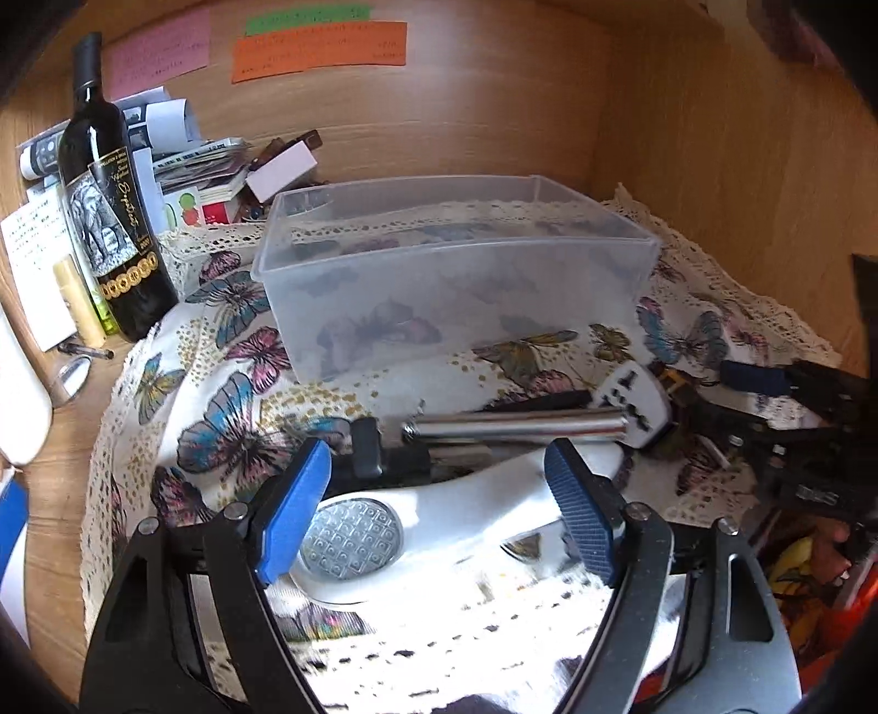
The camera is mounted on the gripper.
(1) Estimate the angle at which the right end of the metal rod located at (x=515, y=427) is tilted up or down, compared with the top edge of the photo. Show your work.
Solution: Ends: right (x=627, y=421); left (x=401, y=427)
Result: 1 deg up
